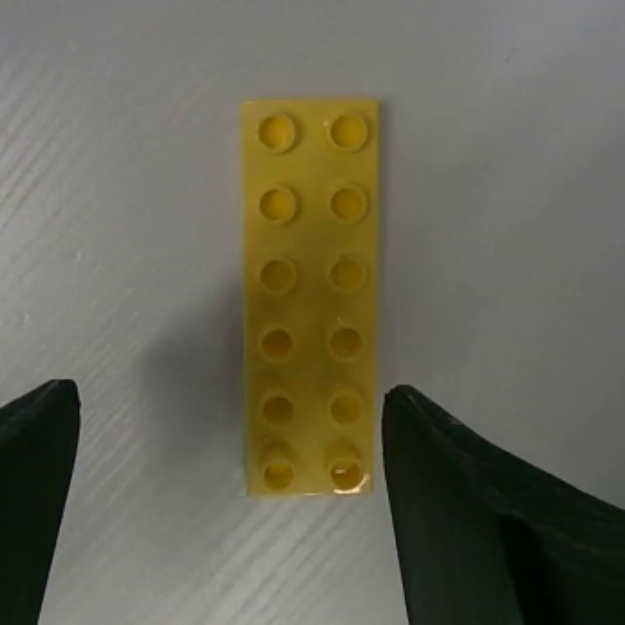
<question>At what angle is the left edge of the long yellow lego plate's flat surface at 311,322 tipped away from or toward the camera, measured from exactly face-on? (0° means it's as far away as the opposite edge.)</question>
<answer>Toward by 4°</answer>
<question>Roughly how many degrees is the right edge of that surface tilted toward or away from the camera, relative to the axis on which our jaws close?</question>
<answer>0°</answer>
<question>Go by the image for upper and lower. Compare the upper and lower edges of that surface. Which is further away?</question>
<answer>Lower</answer>
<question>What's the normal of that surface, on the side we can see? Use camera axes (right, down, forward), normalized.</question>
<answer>x=0.08, y=0.18, z=-0.98</answer>
